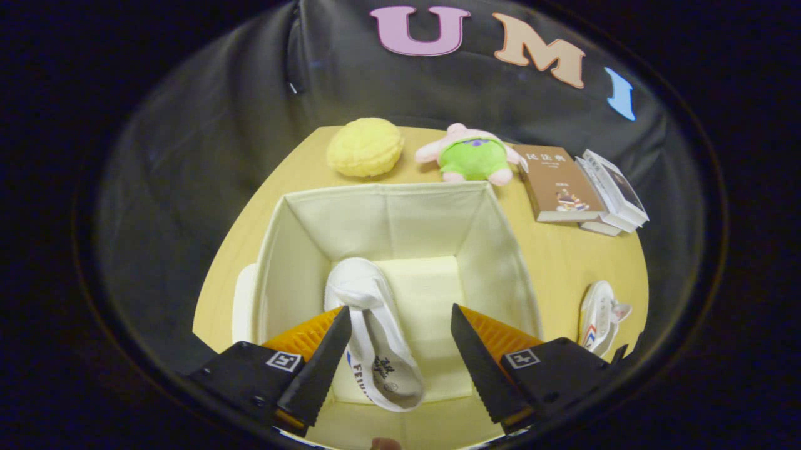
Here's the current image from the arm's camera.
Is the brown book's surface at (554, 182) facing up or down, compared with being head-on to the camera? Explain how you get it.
Normal (right, down, forward): (-0.28, -0.58, -0.76)
Result: up
